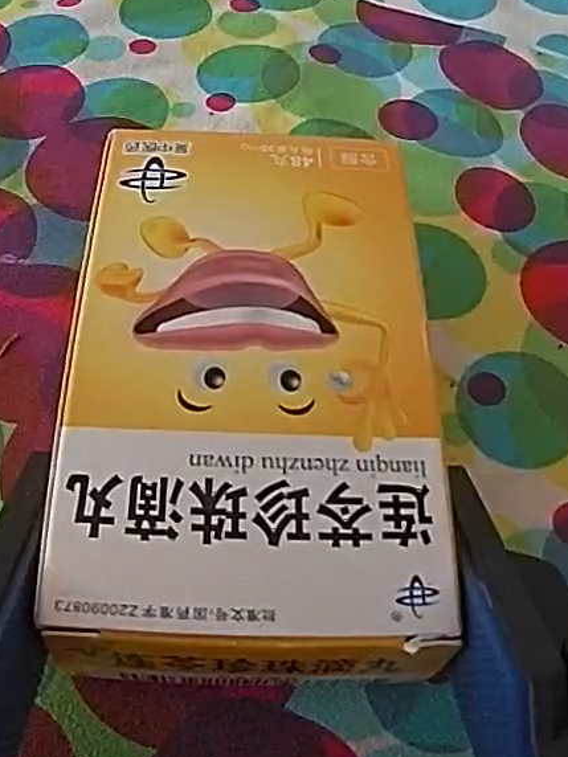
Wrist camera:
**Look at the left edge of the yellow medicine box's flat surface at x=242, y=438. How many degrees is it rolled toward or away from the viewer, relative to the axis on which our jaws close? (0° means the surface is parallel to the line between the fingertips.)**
0 degrees

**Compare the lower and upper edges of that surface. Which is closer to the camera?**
lower

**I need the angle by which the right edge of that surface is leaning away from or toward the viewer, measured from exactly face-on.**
0 degrees

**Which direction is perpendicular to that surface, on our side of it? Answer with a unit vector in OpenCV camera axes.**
(0.05, -0.49, -0.87)

